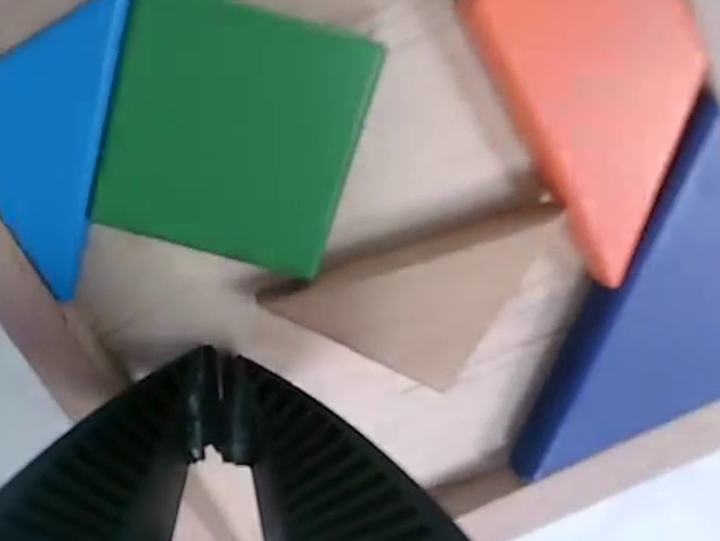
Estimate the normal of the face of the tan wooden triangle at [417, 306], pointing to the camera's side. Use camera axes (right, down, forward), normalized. x=0.16, y=0.38, z=-0.91
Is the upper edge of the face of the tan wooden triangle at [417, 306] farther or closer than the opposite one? Closer
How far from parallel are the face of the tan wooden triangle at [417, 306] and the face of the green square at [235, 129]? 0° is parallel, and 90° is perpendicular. 5°
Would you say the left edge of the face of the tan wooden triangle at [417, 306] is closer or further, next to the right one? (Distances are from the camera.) Closer
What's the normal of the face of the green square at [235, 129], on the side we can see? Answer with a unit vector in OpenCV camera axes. x=0.13, y=0.30, z=-0.94
